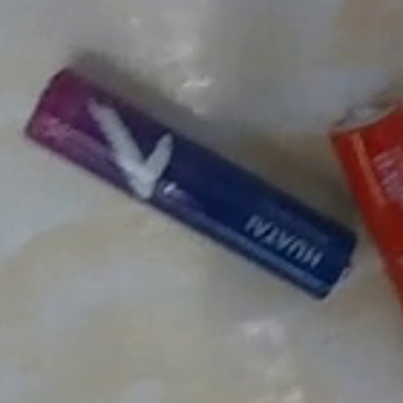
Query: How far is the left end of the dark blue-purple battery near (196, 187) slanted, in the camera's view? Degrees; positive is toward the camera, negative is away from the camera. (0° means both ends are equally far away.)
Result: 3
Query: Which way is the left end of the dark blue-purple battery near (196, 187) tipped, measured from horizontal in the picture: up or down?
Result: Up
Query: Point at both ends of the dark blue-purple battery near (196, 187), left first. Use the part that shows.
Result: (39, 100) and (346, 269)
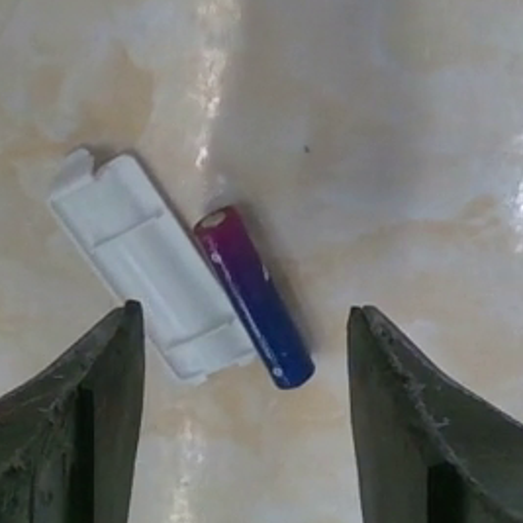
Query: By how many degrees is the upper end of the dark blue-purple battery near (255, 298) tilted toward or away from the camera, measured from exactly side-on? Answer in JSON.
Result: {"direction": "toward", "degrees": 20}
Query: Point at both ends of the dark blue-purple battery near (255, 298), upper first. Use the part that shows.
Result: (209, 214) and (302, 383)
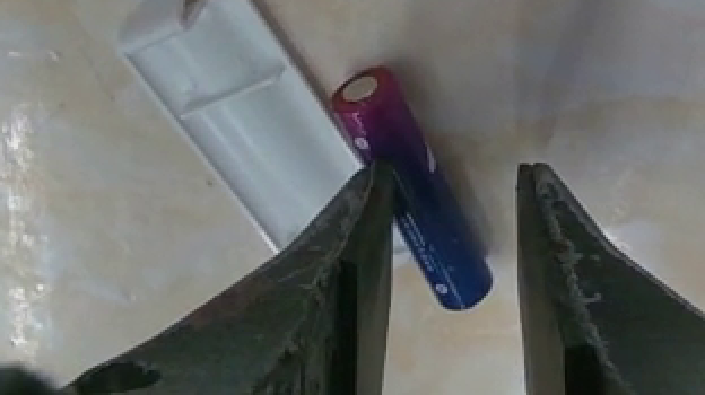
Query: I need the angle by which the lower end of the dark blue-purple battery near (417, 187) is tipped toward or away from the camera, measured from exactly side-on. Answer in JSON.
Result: {"direction": "away", "degrees": 32}
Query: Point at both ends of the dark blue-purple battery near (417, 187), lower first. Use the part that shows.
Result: (474, 304) and (360, 73)
